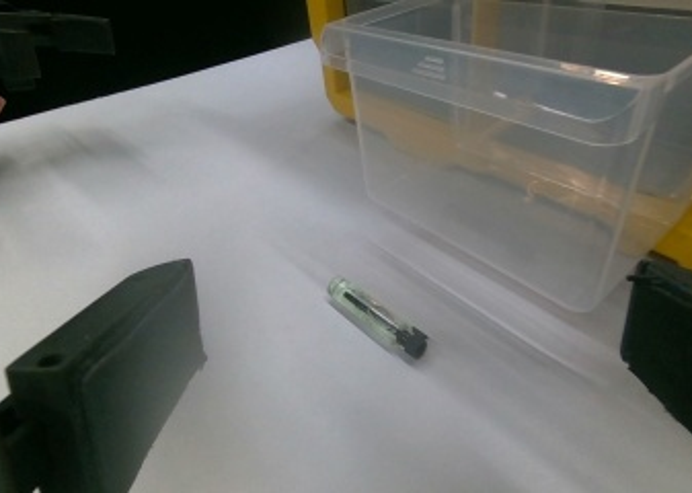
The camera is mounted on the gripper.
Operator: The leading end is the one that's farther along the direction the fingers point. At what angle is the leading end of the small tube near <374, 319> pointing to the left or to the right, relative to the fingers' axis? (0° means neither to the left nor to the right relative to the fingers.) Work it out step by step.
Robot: Ends: left <328, 284>; right <422, 354>
Axis, right to left (right, down, forward): (-0.63, -0.40, 0.66)
Fingers: (0.04, -0.31, 0.95)
Result: left by 43 deg
